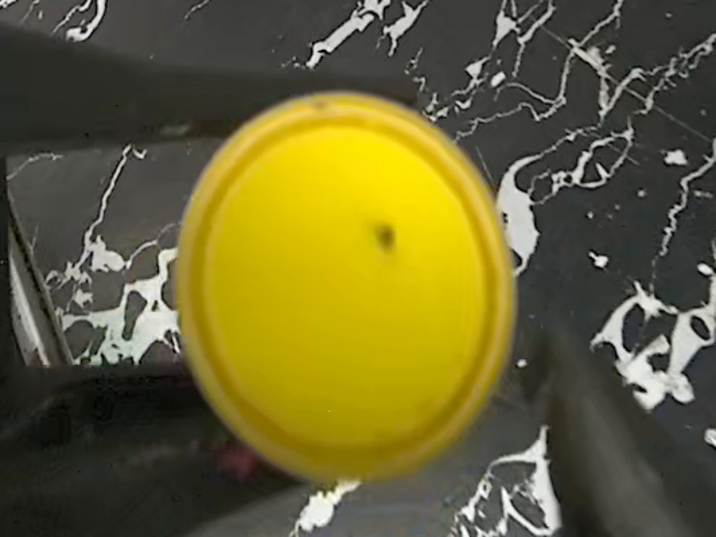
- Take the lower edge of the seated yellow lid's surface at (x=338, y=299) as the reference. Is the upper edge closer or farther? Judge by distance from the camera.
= Closer.
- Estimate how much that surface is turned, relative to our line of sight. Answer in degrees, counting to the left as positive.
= 5
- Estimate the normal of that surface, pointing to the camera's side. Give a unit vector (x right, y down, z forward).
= x=-0.07, y=0.21, z=-0.97
